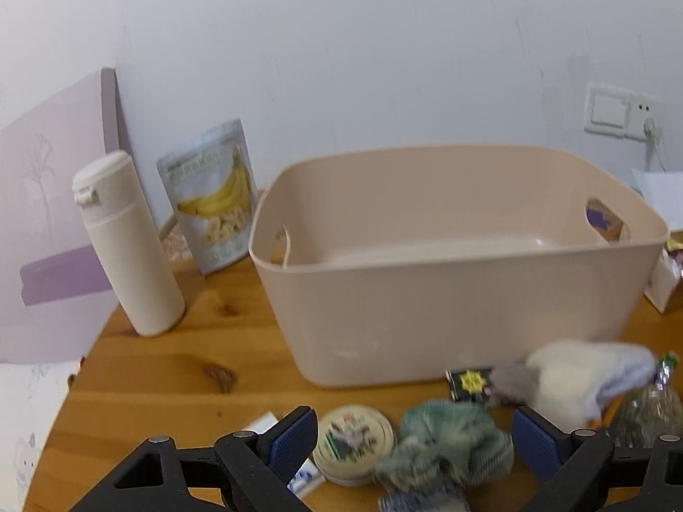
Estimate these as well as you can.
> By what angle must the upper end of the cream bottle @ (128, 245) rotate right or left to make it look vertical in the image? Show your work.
Ends: upper (100, 156); lower (166, 331)
Result: turn it 21 degrees right
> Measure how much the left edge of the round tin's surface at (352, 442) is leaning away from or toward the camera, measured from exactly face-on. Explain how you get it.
Normal (right, down, forward): x=-0.15, y=-0.84, z=-0.52
Result: 11 degrees away from the camera
